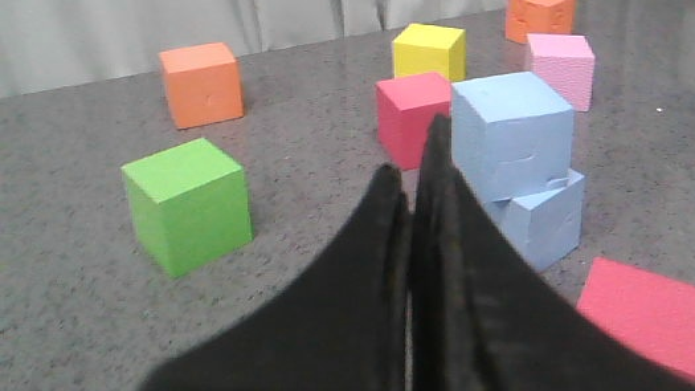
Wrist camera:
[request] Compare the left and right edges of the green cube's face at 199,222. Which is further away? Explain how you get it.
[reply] Normal (right, down, forward): [0.59, 0.42, -0.68]
Result: The right edge
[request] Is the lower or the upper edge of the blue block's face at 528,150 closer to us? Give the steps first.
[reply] Normal (right, down, forward): [0.22, 0.55, -0.80]
Result: The upper edge
